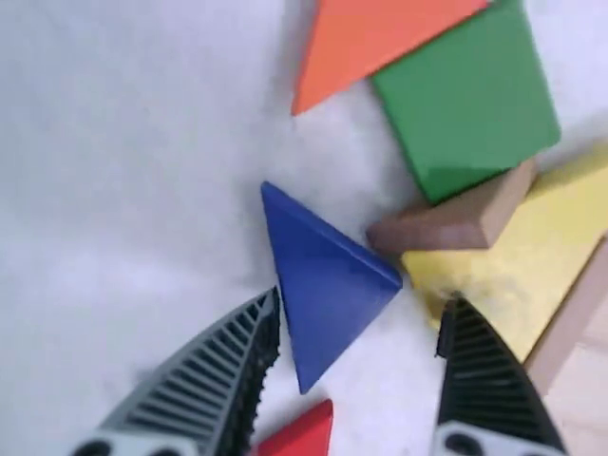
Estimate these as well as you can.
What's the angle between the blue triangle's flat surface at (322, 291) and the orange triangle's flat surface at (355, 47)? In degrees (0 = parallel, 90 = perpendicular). 3 deg
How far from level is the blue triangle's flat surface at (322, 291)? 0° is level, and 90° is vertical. 2 deg
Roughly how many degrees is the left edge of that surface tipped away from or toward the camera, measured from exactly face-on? toward the camera by 6 deg
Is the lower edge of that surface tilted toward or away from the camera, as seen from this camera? away from the camera
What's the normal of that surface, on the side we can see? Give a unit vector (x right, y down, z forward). (0.05, 0.41, -0.91)
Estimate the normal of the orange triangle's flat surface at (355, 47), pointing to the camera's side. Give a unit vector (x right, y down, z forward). (0.00, 0.40, -0.92)
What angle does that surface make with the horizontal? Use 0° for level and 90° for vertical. 2 deg
